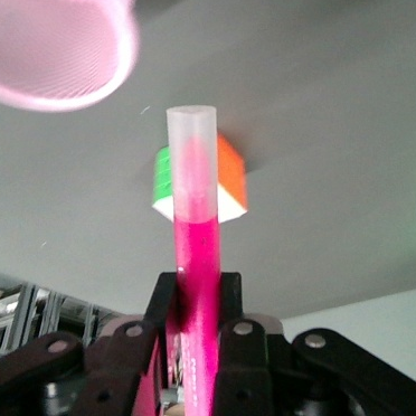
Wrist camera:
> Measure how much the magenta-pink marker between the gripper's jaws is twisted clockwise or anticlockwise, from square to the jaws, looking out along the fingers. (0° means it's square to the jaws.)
0 degrees
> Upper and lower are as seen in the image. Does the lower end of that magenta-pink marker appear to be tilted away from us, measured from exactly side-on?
yes
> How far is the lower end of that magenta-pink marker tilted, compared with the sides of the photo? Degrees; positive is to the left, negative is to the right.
-2
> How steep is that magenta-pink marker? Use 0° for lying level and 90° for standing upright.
45 degrees
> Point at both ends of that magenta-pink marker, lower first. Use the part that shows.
x=203, y=415 and x=192, y=106
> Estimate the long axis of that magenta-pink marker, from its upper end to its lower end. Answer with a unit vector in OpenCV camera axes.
[0.03, 0.97, 0.25]
